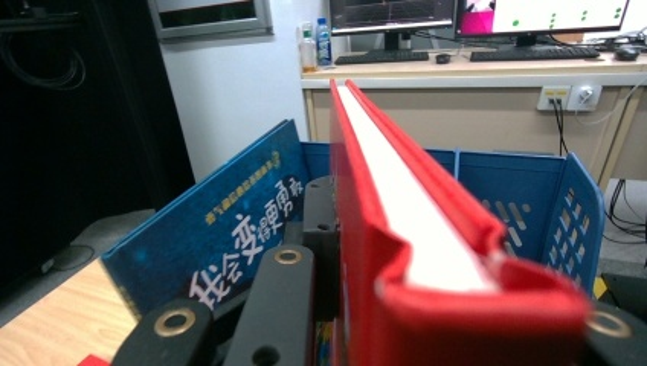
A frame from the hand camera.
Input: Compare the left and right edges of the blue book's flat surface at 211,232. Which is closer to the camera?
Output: The left edge
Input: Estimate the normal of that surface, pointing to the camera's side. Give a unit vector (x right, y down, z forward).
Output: (0.92, -0.04, -0.40)
